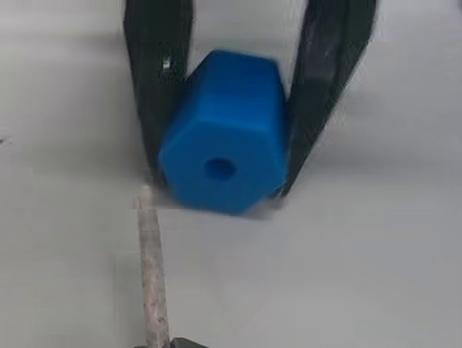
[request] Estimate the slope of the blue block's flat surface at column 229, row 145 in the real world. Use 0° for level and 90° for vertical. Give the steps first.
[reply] Normal (right, down, forward): [-0.10, 0.62, -0.78]
Up: [0.13, -0.74, -0.66]
Result: 87 degrees
